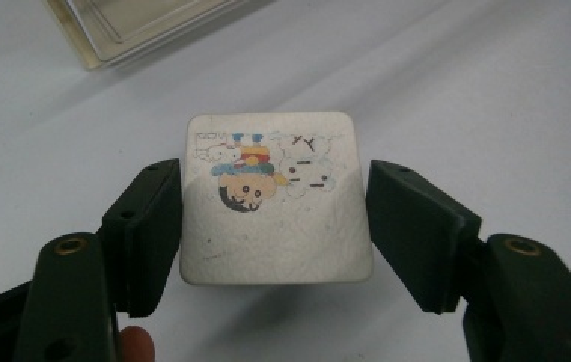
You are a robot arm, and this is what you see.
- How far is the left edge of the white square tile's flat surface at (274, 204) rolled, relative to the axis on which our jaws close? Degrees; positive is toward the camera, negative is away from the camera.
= -1
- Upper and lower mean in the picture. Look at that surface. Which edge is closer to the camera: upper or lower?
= Lower
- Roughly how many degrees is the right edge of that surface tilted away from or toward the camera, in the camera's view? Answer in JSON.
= {"direction": "away", "degrees": 3}
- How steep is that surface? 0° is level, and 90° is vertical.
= 10°
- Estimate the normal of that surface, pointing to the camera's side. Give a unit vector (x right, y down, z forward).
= (0.08, -0.27, -0.96)
